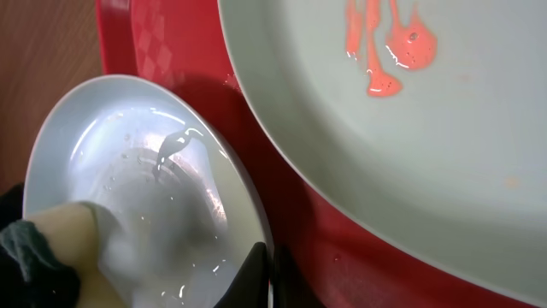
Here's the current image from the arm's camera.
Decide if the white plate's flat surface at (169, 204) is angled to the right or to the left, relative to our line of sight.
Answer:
To the left.
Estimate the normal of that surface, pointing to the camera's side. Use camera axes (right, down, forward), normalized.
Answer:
x=-0.46, y=0.07, z=-0.88
